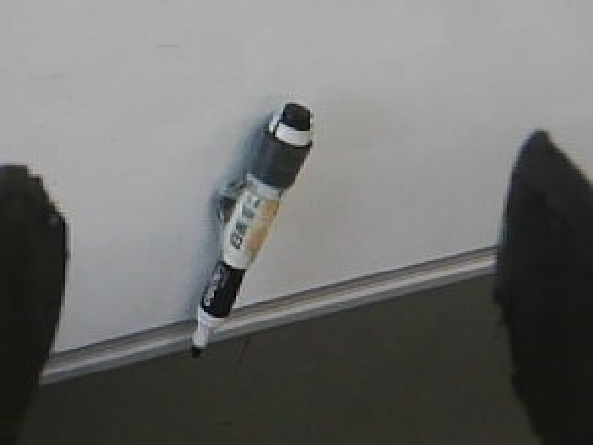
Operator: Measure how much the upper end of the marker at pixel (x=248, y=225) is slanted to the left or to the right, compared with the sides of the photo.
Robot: 22° right
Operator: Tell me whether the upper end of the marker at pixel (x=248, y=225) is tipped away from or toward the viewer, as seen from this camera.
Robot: toward
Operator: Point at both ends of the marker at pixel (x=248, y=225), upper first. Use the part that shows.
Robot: (x=298, y=104) and (x=194, y=355)
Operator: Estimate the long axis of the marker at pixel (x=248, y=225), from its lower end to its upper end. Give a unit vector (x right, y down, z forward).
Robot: (0.34, -0.77, -0.54)
